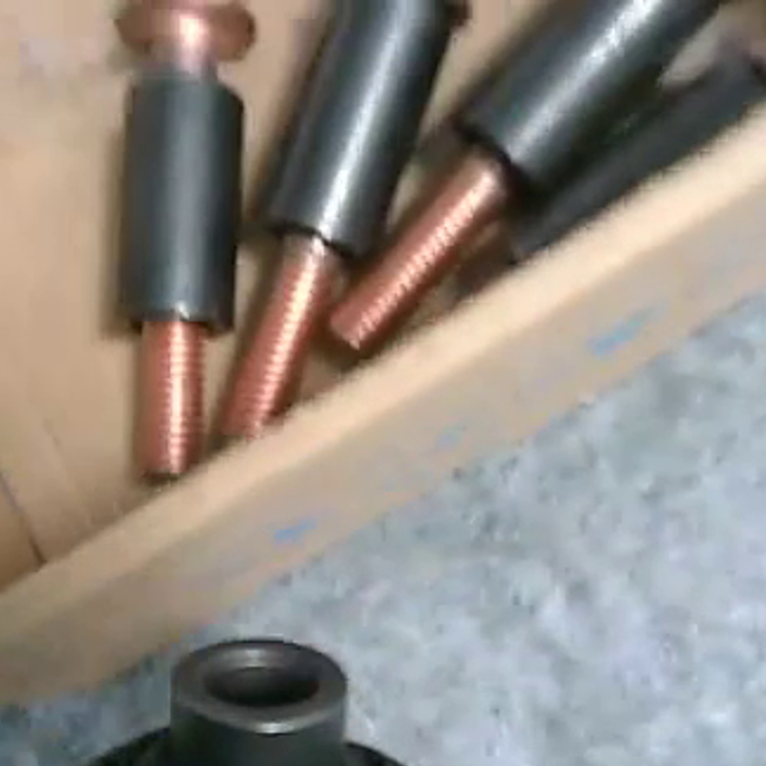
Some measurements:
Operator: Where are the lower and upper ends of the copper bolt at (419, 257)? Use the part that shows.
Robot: (342, 343) and (501, 165)
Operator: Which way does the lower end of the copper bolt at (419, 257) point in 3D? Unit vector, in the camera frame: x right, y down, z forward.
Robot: [-0.68, 0.73, 0.01]
